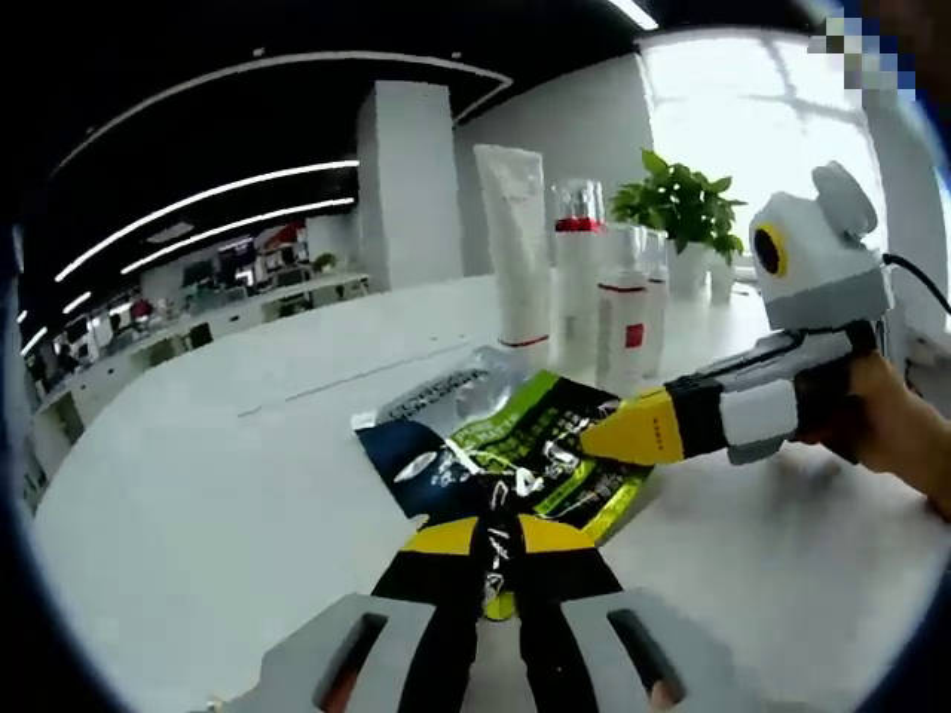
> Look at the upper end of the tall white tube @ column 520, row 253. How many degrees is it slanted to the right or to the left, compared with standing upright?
2 deg to the left
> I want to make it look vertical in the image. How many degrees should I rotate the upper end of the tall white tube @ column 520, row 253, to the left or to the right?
turn it 6 deg to the right
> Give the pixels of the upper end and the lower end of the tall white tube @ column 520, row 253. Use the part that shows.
column 506, row 141 and column 529, row 368
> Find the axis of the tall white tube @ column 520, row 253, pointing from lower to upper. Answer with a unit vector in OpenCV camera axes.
[-0.13, -0.94, -0.32]
